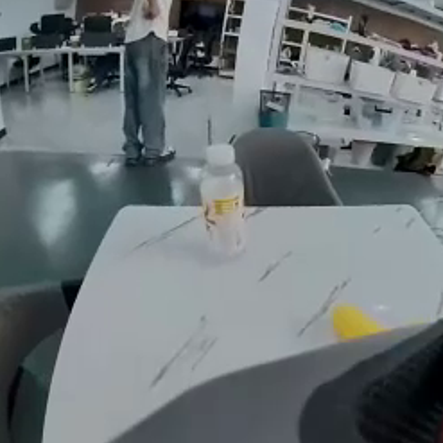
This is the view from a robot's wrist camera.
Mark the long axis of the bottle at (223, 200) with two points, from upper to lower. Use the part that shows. (220, 144) and (230, 255)
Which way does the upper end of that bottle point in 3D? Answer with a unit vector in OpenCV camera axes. [-0.11, -0.88, -0.46]
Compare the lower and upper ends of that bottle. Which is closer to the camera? upper
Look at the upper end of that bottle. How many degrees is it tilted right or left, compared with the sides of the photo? 5 degrees left
